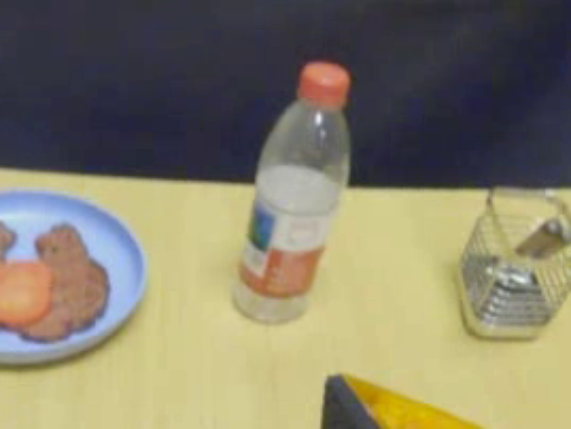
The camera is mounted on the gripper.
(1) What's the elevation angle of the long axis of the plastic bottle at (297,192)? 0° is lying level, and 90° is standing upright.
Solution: 83 degrees
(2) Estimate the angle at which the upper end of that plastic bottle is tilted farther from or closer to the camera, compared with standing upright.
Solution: farther by 7 degrees
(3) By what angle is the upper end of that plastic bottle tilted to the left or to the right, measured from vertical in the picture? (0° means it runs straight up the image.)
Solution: right by 14 degrees
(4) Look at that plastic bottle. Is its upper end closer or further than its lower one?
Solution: closer
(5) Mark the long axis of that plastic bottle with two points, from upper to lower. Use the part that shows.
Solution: (328,62) and (262,322)
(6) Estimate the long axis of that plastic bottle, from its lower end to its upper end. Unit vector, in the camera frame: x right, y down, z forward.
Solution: [0.18, -0.85, -0.49]
